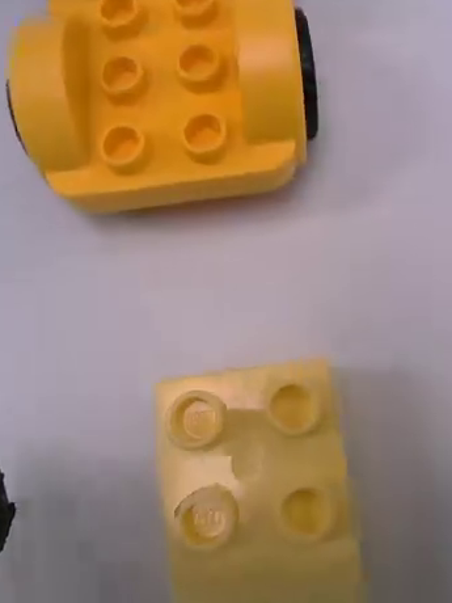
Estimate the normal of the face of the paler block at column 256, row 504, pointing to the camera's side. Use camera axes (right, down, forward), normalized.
[-0.10, -0.22, -0.97]
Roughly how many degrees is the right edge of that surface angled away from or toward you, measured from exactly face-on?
toward by 2 degrees
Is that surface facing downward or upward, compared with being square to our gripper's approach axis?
up
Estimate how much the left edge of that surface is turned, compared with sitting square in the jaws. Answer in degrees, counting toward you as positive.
-3
